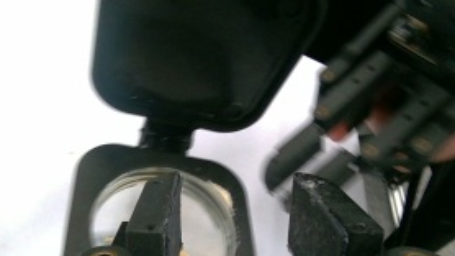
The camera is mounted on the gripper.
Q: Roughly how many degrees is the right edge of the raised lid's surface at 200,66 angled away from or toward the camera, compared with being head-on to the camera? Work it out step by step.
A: Normal (right, down, forward): (0.09, 0.71, -0.70)
Result: Away by 3°.
